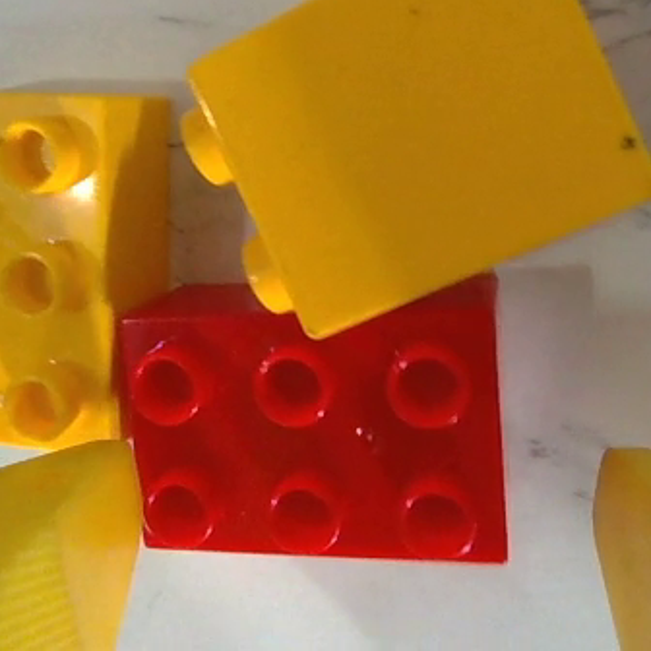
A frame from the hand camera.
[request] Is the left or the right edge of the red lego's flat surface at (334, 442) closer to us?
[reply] right
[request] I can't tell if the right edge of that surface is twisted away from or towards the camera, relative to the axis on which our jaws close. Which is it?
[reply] towards
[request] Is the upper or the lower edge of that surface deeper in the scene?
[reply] lower
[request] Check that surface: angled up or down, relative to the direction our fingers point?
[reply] up
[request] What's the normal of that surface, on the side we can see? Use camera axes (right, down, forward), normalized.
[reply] x=-0.24, y=0.30, z=-0.92
